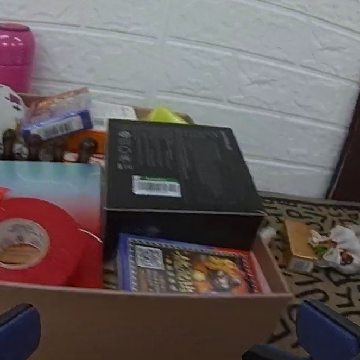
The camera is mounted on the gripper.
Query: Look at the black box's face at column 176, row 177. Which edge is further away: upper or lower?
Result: The upper edge.
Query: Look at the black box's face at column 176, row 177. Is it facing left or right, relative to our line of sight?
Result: Right.
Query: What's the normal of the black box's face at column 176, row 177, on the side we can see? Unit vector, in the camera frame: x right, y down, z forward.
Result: (0.19, -0.76, -0.63)
